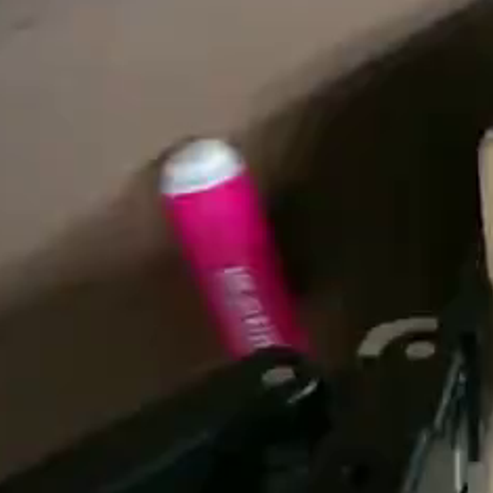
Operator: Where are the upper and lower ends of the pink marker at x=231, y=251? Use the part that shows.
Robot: x=194, y=141 and x=270, y=364
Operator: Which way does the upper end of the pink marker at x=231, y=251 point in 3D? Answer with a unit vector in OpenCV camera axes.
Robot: [-0.30, -0.84, -0.46]
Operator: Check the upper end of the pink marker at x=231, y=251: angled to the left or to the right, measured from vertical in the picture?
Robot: left
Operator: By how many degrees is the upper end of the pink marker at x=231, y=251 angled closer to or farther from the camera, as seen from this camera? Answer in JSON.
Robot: {"direction": "closer", "degrees": 28}
